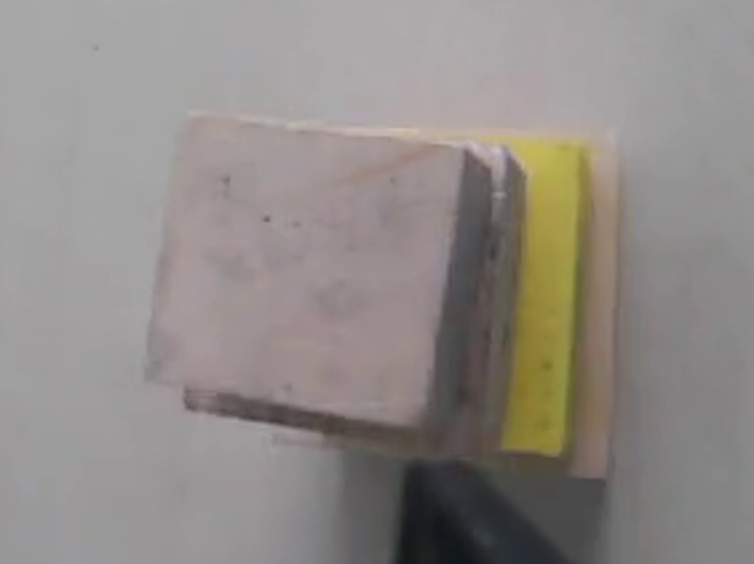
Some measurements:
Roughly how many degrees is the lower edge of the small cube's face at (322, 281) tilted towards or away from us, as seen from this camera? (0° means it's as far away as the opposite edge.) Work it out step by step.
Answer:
Normal (right, down, forward): x=-0.14, y=0.02, z=-0.99
Result: 1° away from us
